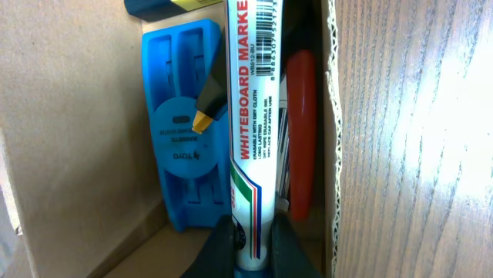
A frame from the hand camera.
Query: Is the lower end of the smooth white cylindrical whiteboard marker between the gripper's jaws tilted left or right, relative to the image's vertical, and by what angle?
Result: 0°.
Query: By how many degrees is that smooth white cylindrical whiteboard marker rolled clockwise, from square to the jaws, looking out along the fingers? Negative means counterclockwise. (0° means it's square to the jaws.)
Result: -1
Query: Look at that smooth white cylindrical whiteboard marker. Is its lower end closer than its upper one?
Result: No.
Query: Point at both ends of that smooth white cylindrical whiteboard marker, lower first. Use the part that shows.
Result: (253,270) and (254,0)
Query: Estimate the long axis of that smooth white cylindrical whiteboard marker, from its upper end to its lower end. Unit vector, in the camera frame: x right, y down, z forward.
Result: (0.00, 0.96, 0.29)
